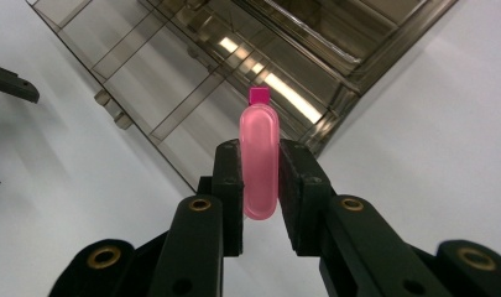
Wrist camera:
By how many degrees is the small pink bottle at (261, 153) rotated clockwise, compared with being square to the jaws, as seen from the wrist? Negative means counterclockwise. -1
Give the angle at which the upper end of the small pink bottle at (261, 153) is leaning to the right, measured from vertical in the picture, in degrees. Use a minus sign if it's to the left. 0
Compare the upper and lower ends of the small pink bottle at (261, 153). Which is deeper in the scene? the lower end
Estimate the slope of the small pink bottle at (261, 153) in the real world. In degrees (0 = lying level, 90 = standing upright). 25°
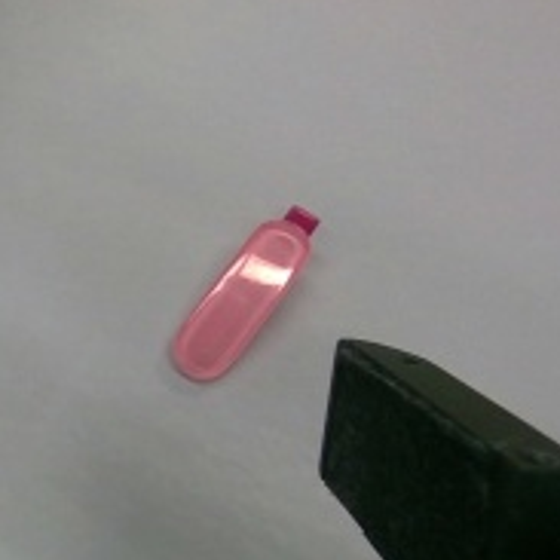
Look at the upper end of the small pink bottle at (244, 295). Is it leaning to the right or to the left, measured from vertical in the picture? to the right
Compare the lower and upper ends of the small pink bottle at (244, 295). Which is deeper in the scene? the upper end
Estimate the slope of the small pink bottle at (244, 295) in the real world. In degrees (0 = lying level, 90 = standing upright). 9°
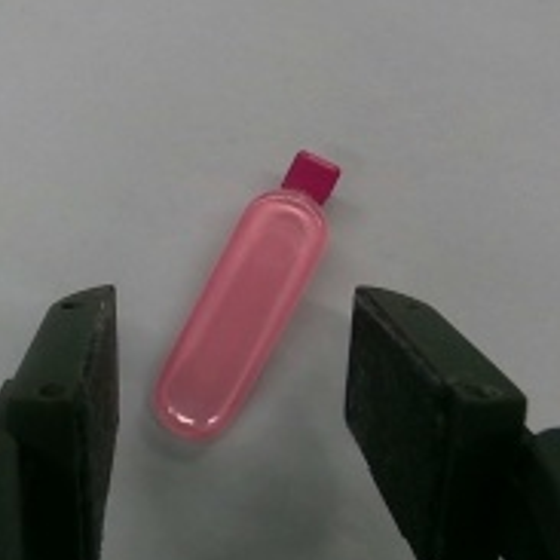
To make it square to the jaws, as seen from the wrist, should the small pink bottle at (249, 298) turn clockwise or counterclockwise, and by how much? turn it counterclockwise by 27°
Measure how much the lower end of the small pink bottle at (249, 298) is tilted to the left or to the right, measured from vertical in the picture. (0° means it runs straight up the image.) to the left by 28°
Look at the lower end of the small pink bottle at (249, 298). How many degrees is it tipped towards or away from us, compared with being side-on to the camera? away from us by 4°
